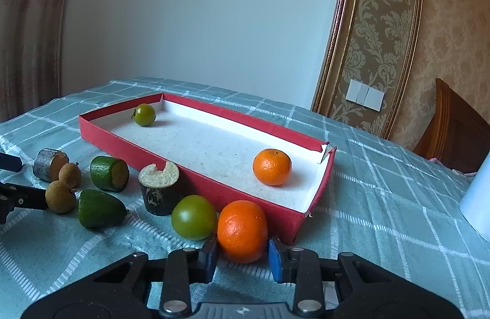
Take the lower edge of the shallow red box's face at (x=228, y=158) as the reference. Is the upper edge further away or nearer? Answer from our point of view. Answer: further away
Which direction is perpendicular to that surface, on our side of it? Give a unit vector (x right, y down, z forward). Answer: [0.19, -0.86, -0.47]
